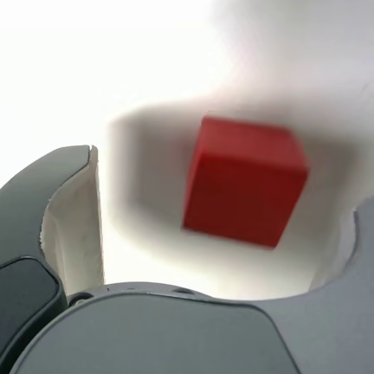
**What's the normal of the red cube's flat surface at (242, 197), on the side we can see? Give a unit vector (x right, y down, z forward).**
x=-0.04, y=0.51, z=-0.86

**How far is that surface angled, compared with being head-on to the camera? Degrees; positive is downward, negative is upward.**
32

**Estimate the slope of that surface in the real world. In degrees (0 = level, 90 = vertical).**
1 deg.

